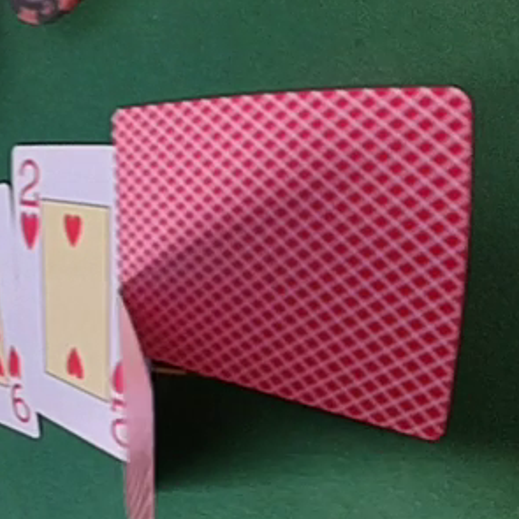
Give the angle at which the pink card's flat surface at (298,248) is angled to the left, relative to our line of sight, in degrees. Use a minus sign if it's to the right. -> 31
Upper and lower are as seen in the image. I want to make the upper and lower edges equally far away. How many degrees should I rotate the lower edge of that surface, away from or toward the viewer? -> Turn it 7° toward the viewer.
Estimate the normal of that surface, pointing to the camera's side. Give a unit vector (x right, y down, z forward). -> x=-0.57, y=0.12, z=-0.81
